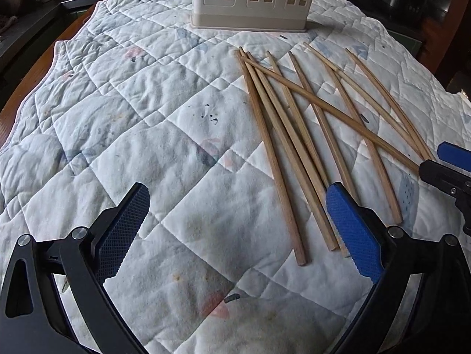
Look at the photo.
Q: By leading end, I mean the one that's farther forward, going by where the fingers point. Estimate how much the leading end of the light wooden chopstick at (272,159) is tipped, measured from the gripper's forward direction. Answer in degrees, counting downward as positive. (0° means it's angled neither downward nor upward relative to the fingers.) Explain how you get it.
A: Ends: upper (239,52); lower (302,265)
Axis, lower to upper (right, down, forward): (-0.16, -0.88, 0.45)
Fingers: (0.00, -0.49, 0.87)
Result: -33
